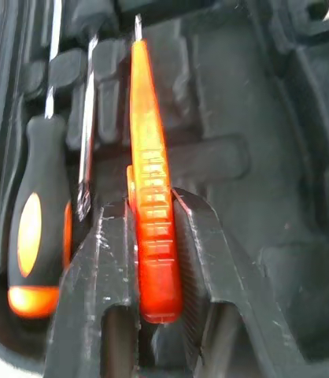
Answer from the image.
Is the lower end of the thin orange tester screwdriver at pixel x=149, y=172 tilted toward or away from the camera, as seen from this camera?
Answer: toward
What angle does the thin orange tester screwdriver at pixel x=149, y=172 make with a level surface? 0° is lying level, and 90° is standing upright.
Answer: 11°
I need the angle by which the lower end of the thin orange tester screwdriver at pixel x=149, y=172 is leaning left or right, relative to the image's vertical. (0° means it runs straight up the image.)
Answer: right by 5°
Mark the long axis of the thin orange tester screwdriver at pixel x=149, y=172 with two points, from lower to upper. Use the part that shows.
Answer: x=161, y=322 and x=136, y=16
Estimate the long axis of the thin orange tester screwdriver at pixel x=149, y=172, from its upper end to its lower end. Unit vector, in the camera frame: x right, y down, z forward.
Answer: [0.09, 0.83, -0.55]
